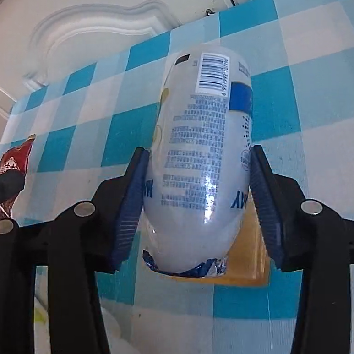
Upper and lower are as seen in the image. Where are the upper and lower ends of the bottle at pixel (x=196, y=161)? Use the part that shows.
(x=210, y=45) and (x=182, y=276)
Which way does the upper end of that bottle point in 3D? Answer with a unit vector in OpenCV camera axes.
[0.14, -0.98, 0.16]
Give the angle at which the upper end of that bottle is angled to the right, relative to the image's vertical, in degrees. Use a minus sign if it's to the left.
7
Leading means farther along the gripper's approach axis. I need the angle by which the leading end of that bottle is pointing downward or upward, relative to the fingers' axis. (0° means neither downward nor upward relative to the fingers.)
up by 46 deg
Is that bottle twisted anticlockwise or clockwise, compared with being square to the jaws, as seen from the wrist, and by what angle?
clockwise by 9 deg
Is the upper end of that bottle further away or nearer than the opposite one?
further away
